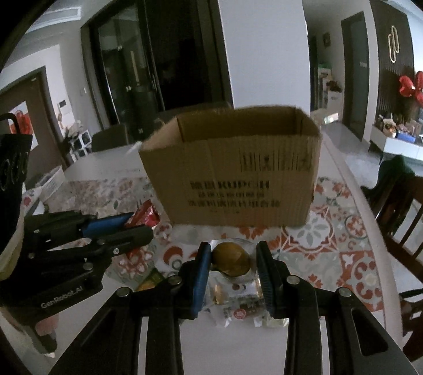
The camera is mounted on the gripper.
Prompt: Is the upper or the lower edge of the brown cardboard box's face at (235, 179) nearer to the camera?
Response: upper

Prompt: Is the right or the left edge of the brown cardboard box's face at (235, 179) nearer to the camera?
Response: right

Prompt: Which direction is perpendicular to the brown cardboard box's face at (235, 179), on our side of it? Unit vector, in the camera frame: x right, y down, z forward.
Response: [-0.22, 0.65, -0.73]

